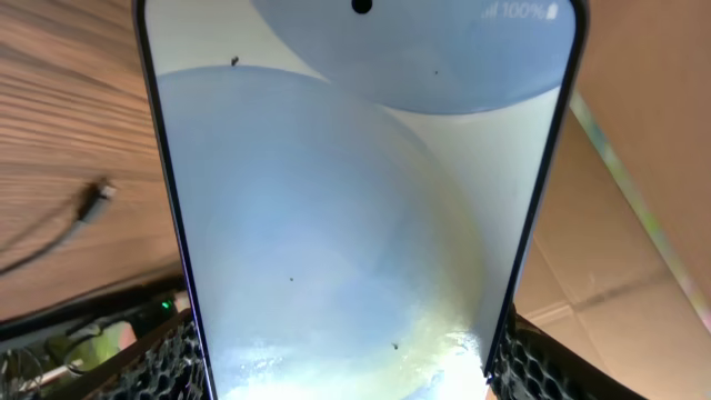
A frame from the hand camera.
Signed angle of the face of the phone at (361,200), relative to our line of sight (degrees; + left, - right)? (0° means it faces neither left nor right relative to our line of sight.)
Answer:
-1
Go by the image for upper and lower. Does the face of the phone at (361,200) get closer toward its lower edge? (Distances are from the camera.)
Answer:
no
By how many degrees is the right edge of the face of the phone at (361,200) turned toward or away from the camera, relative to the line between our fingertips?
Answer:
0 degrees
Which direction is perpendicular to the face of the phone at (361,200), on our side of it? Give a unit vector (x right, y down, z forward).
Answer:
x=-0.01, y=0.40, z=-0.92
